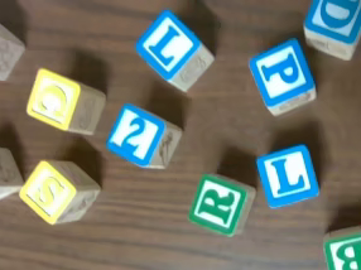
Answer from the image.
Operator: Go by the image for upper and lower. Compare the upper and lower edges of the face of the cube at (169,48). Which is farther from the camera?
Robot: Upper.
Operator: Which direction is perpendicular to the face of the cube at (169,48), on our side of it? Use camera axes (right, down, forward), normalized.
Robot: (-0.34, -0.10, -0.94)
